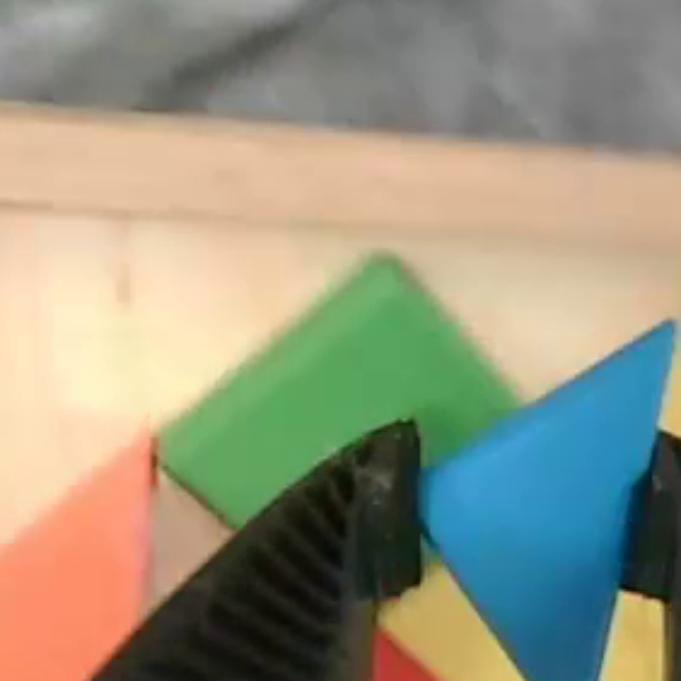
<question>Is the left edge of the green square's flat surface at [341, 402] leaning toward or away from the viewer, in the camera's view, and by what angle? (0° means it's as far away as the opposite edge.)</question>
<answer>Toward the viewer by 12 deg.</answer>
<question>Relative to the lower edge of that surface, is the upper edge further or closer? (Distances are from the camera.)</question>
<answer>Closer.</answer>
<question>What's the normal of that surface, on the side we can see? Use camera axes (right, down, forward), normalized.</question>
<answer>[0.18, 0.38, -0.91]</answer>
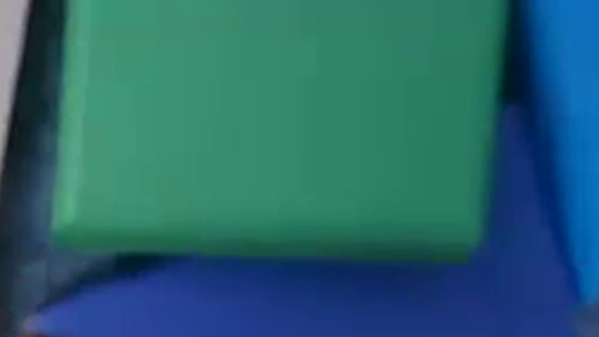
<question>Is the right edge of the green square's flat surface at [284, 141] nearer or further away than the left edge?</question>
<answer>Further away.</answer>
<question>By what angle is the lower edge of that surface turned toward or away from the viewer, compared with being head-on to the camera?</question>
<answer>Toward the viewer by 4 deg.</answer>
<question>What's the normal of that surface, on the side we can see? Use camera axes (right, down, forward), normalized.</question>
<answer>[0.27, -0.05, -0.96]</answer>
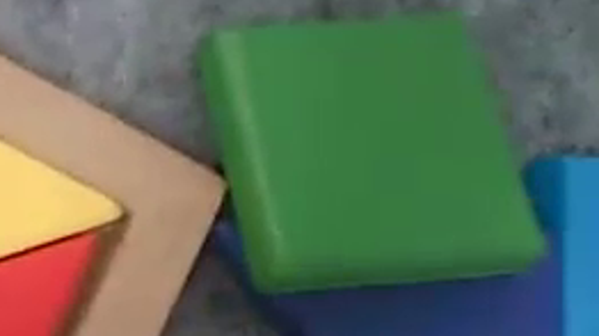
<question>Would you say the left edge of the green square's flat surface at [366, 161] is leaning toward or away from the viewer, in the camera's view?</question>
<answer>Toward the viewer.</answer>
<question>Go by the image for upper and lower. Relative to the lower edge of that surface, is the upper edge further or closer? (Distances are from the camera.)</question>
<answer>Further.</answer>
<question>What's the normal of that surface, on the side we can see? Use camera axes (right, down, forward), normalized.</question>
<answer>[0.40, -0.37, -0.84]</answer>
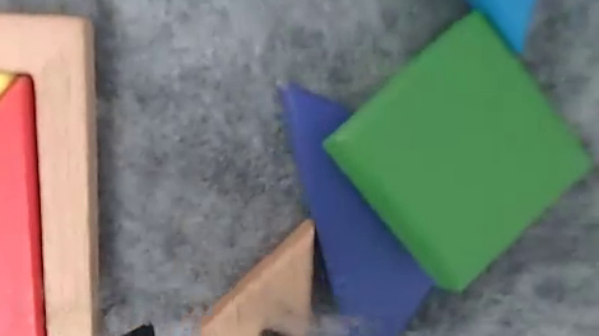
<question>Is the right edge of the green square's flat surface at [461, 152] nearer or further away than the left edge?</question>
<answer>Further away.</answer>
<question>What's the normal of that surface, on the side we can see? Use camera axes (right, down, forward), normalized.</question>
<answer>[0.21, 0.01, -0.98]</answer>
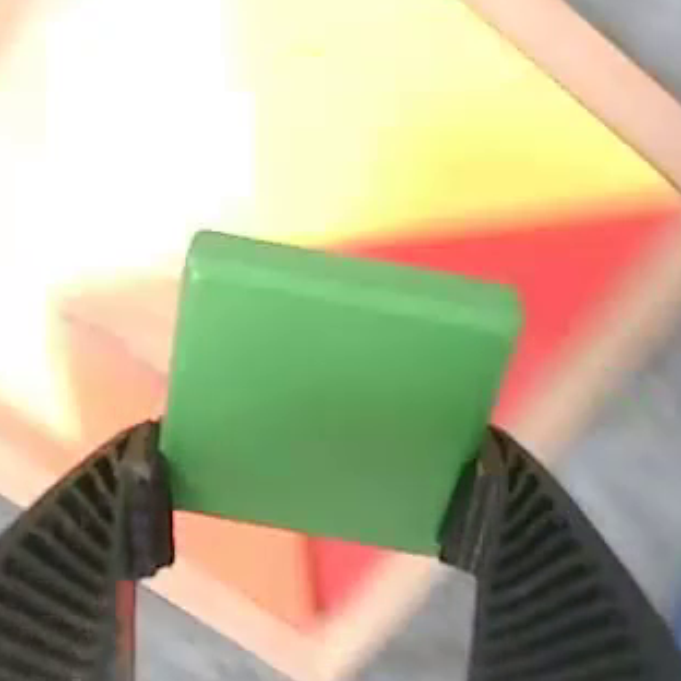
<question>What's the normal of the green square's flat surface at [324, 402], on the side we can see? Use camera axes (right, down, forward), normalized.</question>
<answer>[-0.05, 0.48, -0.87]</answer>
